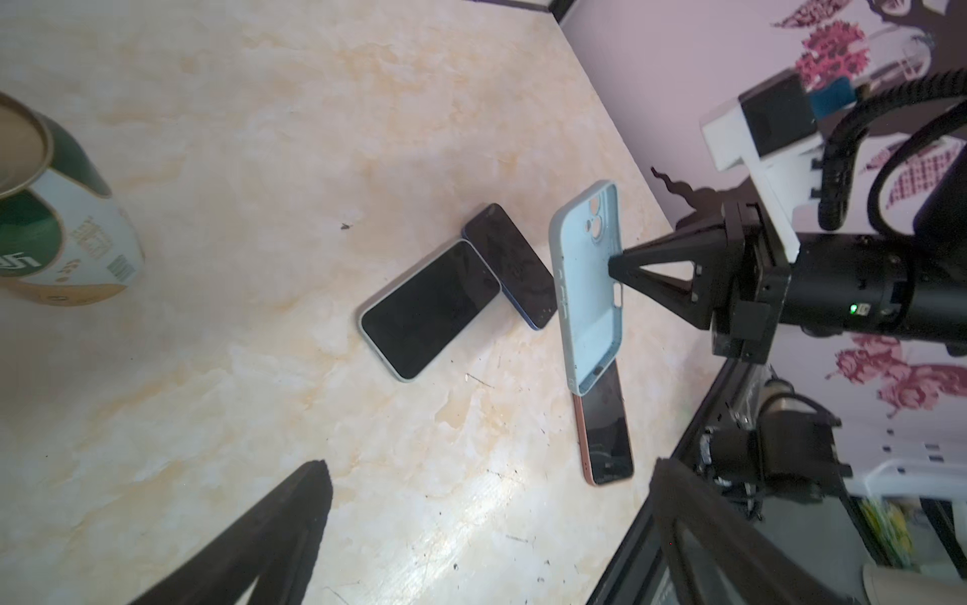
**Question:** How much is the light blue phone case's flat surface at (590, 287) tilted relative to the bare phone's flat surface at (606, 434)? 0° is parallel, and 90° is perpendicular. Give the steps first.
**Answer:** Normal (right, down, forward): (0.68, 0.20, -0.71)
Other normal: (0.47, -0.29, -0.83)
Result: 31 degrees.

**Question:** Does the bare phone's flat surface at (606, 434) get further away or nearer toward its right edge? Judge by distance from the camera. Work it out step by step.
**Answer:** Normal (right, down, forward): (0.47, -0.29, -0.83)
Result: Further away.

